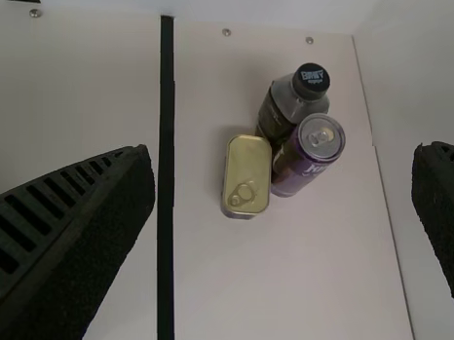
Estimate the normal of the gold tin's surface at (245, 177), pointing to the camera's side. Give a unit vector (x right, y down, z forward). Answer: (0.11, -0.28, -0.95)
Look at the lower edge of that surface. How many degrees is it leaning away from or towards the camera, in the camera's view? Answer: Towards by 15 degrees.
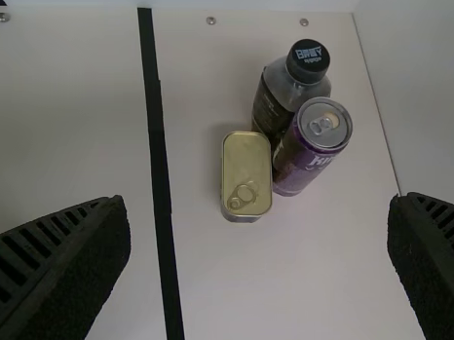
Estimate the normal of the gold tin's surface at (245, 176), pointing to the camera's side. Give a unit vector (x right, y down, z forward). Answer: (0.08, -0.30, -0.95)
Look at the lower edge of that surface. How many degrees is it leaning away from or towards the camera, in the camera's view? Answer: Towards by 17 degrees.
